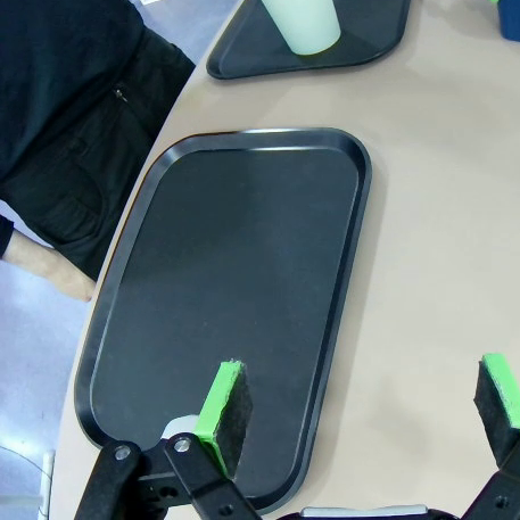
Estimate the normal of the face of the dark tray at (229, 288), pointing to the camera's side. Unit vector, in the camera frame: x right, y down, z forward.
[-0.44, -0.38, -0.81]

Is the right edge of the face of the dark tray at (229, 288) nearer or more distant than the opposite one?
Nearer

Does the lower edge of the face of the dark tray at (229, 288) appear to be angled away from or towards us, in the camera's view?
Towards us

